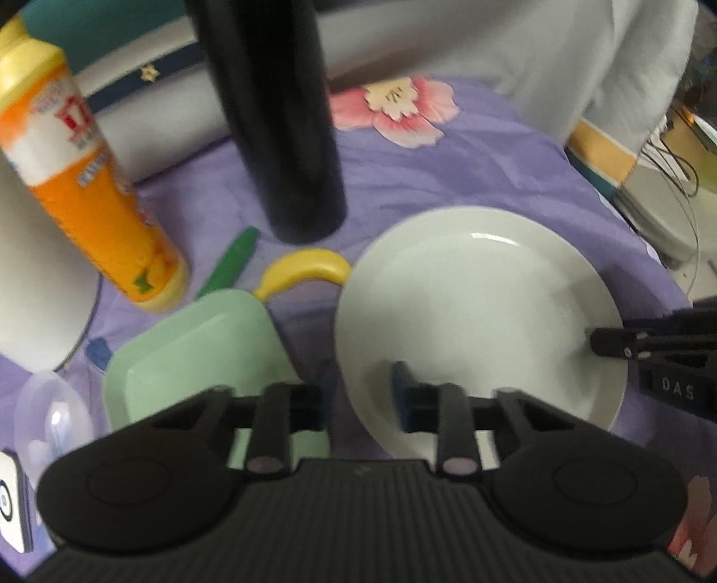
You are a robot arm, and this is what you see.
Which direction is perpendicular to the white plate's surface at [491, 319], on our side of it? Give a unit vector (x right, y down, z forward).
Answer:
(-0.07, -0.48, -0.88)
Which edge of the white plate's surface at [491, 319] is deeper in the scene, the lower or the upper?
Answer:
Upper
